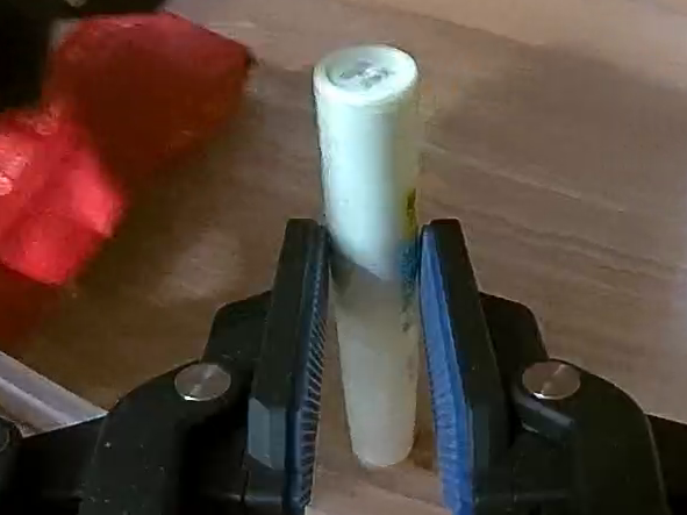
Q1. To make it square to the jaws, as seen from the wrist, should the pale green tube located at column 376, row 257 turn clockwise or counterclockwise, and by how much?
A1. turn it 2° CW

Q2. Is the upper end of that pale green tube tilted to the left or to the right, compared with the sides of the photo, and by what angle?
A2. 2° left

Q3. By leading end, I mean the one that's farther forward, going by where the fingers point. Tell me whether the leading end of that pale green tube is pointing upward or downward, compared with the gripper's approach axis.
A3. down

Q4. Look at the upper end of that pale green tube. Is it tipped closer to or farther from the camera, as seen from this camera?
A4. closer

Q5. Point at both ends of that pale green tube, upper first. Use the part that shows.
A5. column 368, row 44 and column 384, row 467

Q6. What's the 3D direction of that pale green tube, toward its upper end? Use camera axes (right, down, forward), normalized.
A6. [-0.05, -0.67, -0.74]

